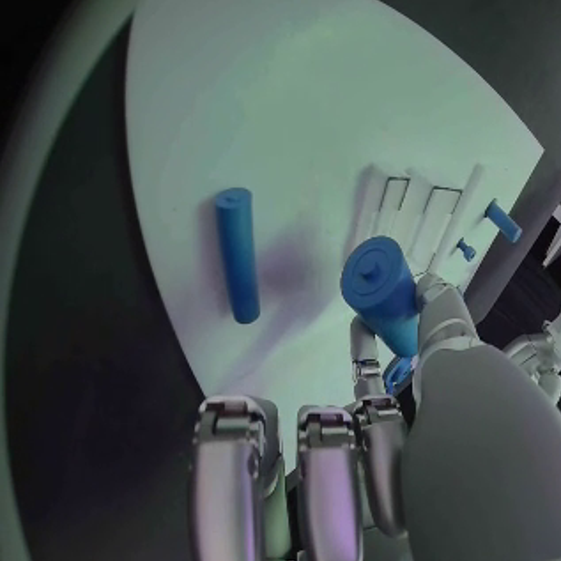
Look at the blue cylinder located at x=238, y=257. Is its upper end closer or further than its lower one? closer
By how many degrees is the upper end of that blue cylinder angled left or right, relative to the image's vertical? left by 7 degrees
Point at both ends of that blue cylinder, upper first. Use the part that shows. x=232, y=188 and x=248, y=322
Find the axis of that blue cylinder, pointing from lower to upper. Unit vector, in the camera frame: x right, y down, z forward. (-0.04, -0.76, -0.64)
